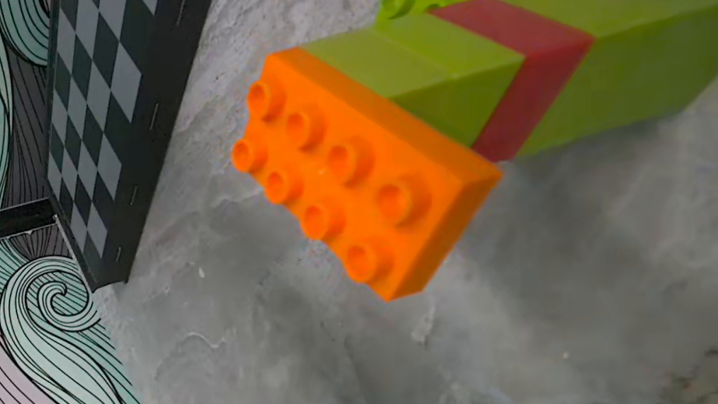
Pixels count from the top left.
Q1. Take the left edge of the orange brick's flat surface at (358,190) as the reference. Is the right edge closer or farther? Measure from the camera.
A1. closer

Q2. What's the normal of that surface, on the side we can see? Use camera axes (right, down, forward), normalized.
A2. x=-0.66, y=0.08, z=-0.75

